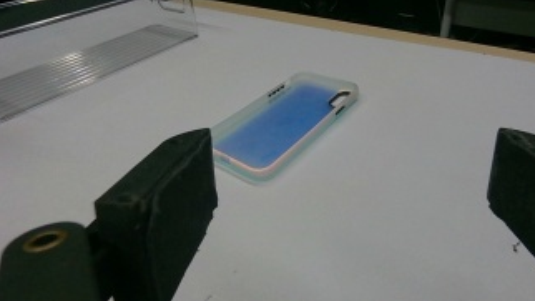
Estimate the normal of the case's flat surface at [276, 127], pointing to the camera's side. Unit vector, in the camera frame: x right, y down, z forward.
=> x=-0.10, y=-0.77, z=-0.62
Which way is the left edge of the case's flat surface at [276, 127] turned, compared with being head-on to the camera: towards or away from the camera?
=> away from the camera
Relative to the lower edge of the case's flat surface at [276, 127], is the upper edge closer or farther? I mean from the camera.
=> farther
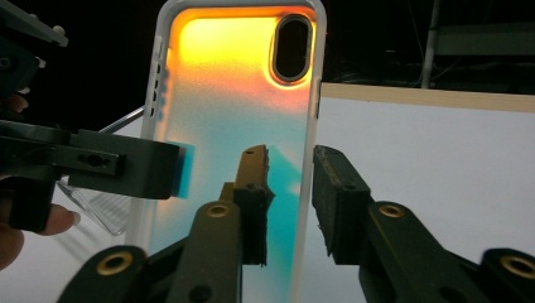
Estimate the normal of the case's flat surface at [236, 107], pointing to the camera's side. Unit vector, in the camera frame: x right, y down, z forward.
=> x=-0.12, y=-0.10, z=-0.99
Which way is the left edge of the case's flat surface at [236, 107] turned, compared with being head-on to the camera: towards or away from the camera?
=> away from the camera
